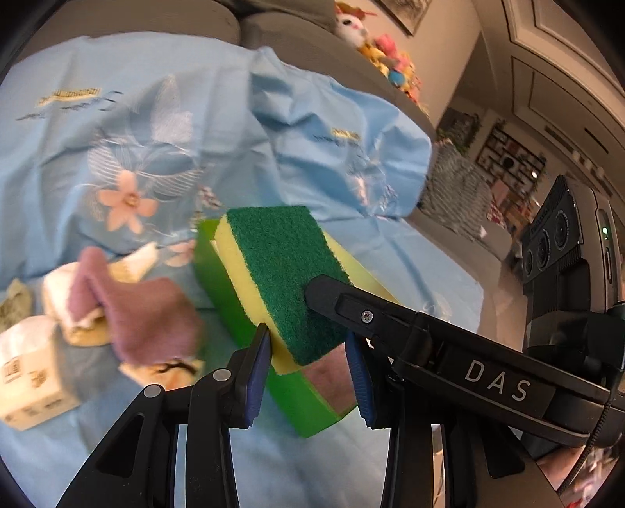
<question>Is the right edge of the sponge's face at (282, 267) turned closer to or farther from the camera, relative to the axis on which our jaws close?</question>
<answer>farther from the camera</answer>
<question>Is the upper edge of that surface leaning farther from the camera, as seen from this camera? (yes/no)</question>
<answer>yes</answer>
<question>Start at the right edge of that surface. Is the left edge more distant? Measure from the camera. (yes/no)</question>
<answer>no</answer>
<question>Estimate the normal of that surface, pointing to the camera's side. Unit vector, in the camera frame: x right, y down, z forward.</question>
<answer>[0.53, -0.51, -0.68]</answer>
